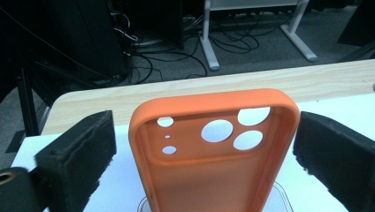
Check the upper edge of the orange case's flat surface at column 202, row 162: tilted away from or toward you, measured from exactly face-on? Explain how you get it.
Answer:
Normal (right, down, forward): x=0.10, y=0.53, z=-0.84
Result: Toward me.
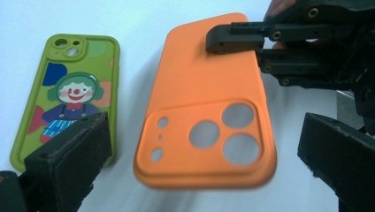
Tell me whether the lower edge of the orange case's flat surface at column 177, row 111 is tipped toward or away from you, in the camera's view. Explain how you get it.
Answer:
Normal (right, down, forward): x=-0.29, y=-0.60, z=-0.75
Result: Toward me.
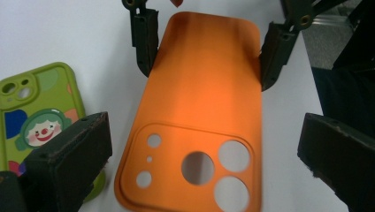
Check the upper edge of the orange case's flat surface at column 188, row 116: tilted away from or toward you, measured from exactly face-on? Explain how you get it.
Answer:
Normal (right, down, forward): x=0.03, y=-0.49, z=-0.87
Result: Away from me.
